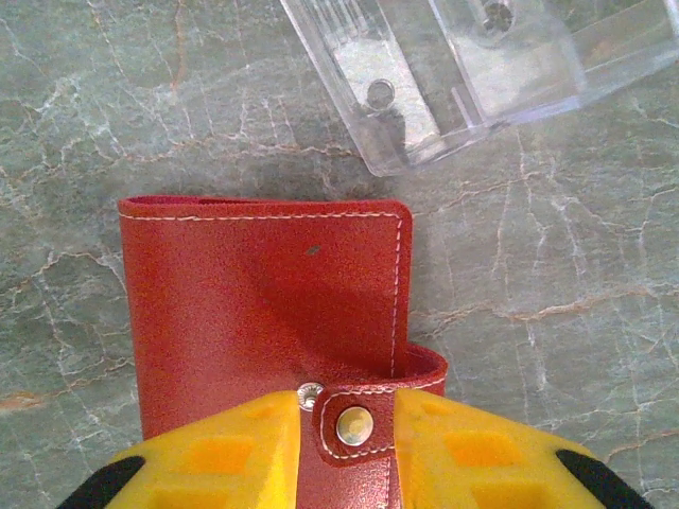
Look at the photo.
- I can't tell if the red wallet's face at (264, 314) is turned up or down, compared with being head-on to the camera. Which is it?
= Down
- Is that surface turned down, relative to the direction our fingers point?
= No
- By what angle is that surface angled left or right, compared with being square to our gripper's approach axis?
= Right by 4 degrees
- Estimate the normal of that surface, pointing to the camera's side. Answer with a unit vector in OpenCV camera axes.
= (0.06, 0.26, -0.96)
